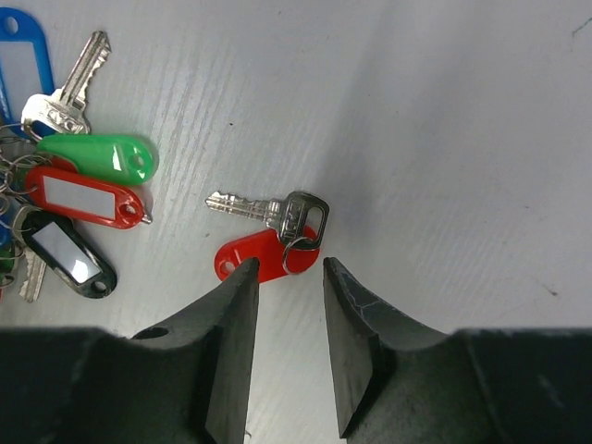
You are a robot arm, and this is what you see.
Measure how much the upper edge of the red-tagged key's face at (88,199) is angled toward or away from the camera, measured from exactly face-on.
Toward the camera by 32°
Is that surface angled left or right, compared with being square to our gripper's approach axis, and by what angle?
Left by 2°
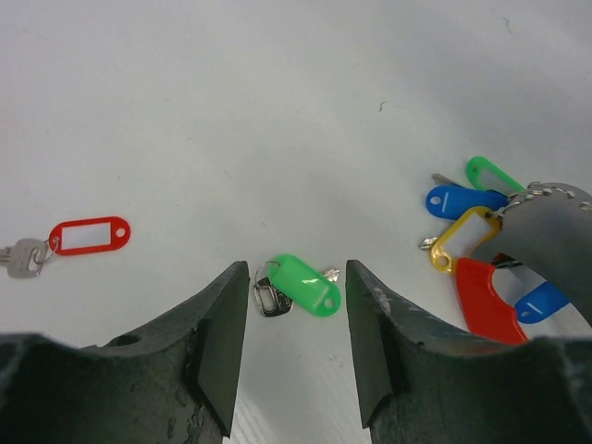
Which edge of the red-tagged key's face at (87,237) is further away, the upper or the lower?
The upper edge
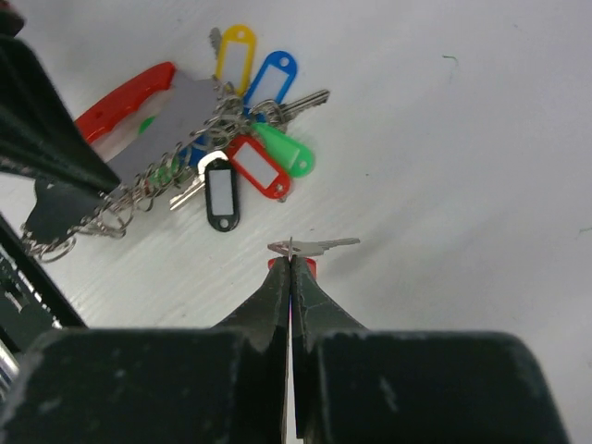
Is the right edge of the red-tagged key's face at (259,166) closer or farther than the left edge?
Closer
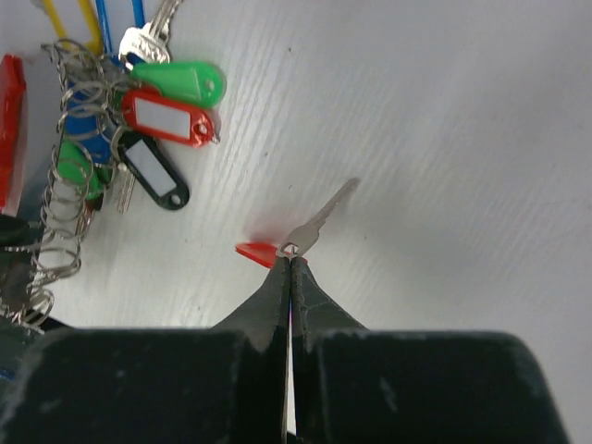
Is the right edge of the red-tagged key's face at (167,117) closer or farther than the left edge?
Closer
